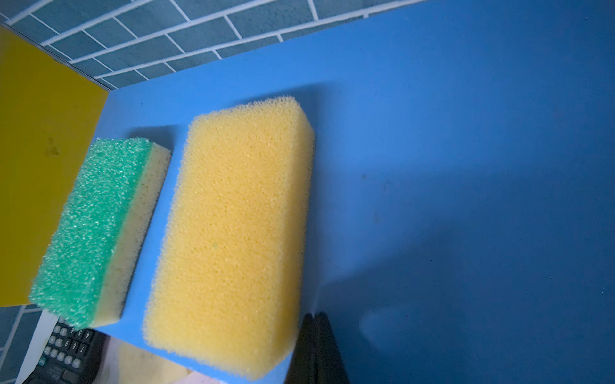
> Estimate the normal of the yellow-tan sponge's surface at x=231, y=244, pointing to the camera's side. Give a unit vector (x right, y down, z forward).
x=-0.35, y=-0.29, z=-0.89
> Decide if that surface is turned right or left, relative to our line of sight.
left
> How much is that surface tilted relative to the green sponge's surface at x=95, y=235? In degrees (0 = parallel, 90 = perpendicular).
1 degree
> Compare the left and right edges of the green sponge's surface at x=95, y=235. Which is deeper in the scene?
left
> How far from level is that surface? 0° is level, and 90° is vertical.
1 degree
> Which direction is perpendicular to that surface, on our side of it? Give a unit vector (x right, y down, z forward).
x=-0.37, y=-0.29, z=-0.88
